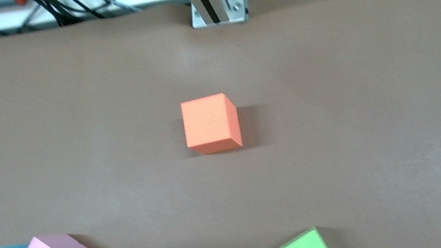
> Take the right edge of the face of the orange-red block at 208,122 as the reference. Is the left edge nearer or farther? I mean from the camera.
Farther
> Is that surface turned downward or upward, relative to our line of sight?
Upward
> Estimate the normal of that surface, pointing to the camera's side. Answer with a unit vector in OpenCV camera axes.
[-0.30, -0.26, -0.92]
